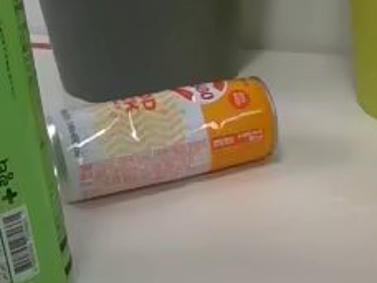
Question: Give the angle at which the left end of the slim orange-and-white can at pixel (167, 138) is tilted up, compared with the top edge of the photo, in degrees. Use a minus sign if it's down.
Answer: -12

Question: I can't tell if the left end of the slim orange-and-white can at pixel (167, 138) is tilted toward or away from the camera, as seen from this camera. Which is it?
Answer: toward the camera

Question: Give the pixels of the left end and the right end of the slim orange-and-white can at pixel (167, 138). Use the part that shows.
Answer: (55, 162) and (275, 114)

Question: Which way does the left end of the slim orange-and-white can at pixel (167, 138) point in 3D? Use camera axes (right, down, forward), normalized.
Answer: (-0.94, 0.21, -0.28)

